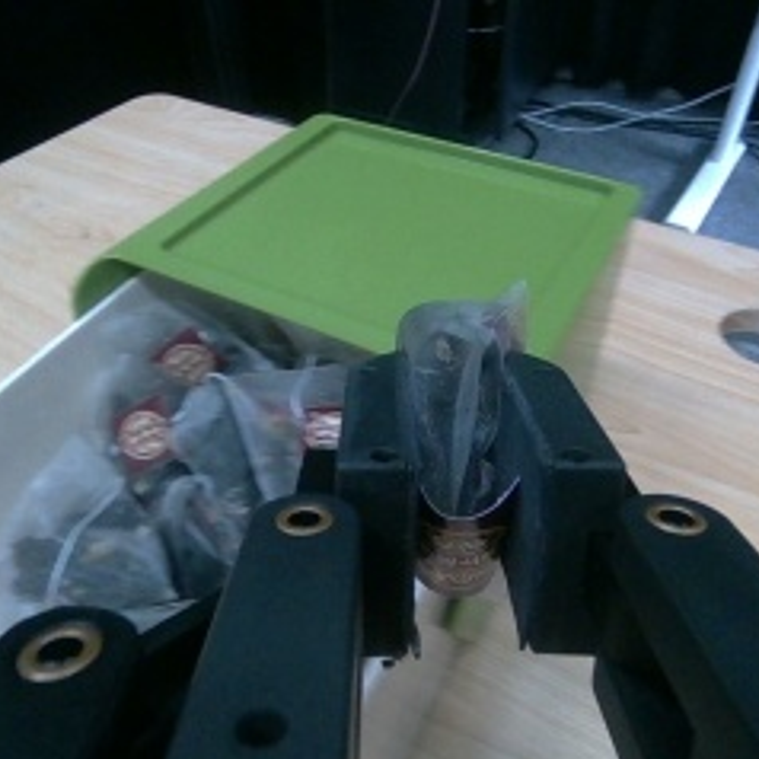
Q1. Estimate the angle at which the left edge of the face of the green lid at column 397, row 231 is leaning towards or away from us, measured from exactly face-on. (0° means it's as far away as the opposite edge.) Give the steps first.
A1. Normal (right, down, forward): (-0.02, -0.73, -0.68)
Result: 1 deg away

